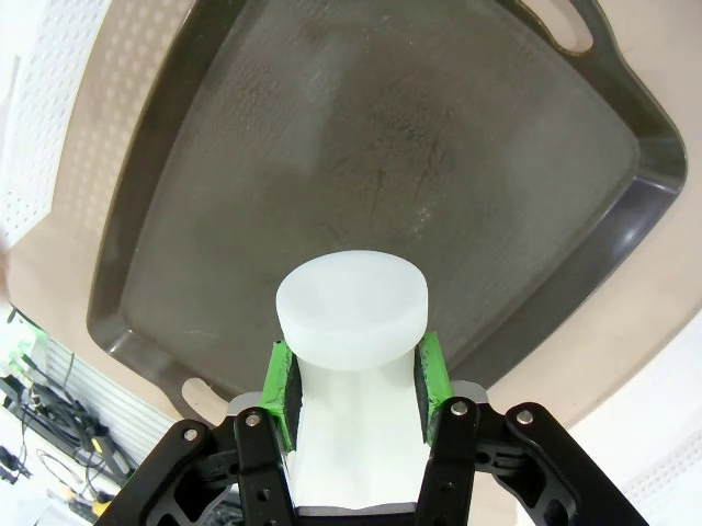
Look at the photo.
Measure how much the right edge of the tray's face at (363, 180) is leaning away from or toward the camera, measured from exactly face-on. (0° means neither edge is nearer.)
Toward by 4 degrees.
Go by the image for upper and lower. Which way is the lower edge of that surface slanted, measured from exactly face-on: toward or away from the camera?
Away.
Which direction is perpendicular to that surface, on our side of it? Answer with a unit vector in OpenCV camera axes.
x=-0.10, y=0.48, z=-0.87
